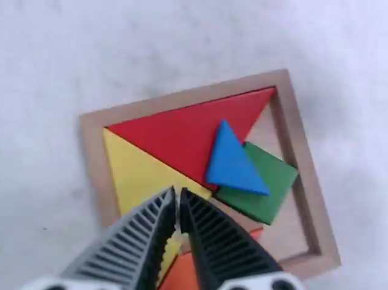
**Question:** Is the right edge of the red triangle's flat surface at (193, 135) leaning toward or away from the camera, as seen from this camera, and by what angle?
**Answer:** 7 degrees away from the camera

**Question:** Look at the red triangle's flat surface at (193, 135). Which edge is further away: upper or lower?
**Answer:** The upper edge

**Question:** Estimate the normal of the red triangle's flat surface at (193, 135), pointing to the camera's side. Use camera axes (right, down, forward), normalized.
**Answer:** [0.12, -0.13, -0.98]

